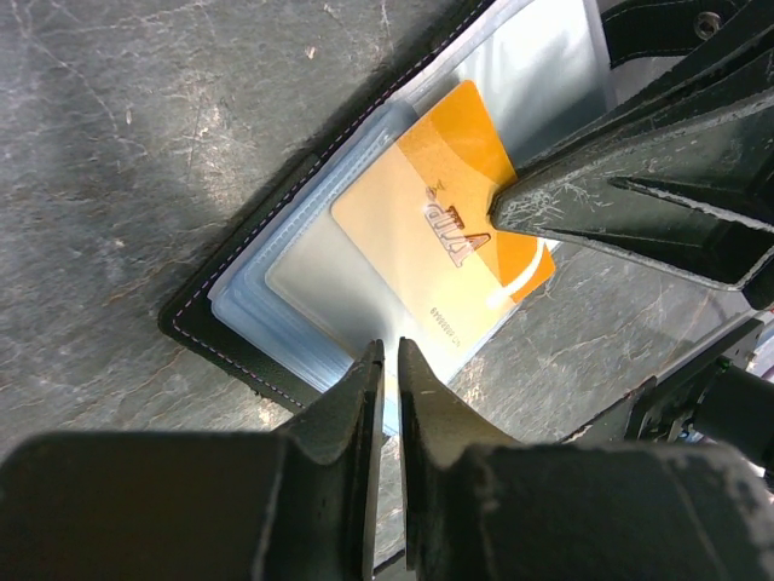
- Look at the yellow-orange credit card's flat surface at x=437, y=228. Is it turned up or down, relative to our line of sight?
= Down.
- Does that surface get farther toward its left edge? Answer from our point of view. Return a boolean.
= False
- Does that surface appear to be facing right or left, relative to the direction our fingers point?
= Right.
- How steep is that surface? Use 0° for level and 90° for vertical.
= 4 deg.
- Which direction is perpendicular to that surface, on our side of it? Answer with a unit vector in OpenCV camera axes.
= (0.50, 0.40, -0.77)
